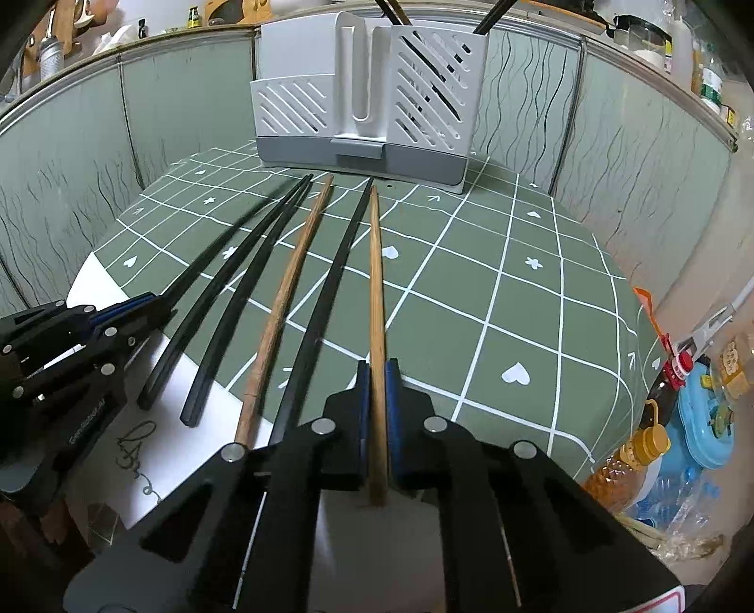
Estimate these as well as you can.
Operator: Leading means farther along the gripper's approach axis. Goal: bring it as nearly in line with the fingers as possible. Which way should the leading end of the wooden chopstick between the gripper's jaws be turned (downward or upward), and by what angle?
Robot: Turn it 31° down
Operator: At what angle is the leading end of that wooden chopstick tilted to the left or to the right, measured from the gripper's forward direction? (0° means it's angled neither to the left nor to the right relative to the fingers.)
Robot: 0°
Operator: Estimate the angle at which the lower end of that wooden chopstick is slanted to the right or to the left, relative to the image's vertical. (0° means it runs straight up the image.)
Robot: 1° right
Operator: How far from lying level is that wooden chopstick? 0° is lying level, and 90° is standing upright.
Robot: 1°
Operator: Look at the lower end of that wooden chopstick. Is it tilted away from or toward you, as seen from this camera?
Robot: Toward
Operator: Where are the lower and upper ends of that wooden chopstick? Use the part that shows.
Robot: (379,505) and (374,185)
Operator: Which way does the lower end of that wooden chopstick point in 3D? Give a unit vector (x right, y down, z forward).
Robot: [0.01, 0.73, -0.68]
